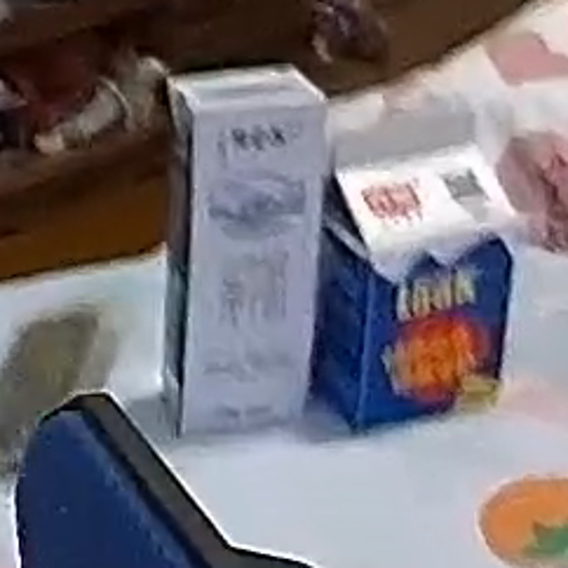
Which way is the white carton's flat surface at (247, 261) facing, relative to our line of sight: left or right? Right
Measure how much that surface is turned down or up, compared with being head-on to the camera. Down by 22 degrees
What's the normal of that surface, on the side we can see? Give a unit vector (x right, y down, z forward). (0.32, 0.37, -0.88)
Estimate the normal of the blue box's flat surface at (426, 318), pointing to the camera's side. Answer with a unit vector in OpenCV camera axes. (0.45, 0.34, -0.83)
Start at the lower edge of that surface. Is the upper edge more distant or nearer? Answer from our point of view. Nearer
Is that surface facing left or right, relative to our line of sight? Right
